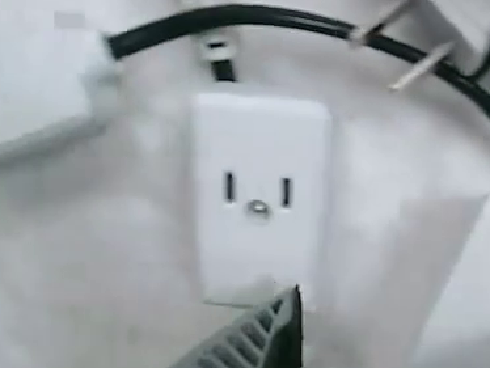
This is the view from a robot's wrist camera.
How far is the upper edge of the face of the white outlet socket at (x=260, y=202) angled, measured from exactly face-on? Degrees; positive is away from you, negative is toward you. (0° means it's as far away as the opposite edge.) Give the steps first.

Normal (right, down, forward): [-0.23, 0.26, -0.94]
Result: -17

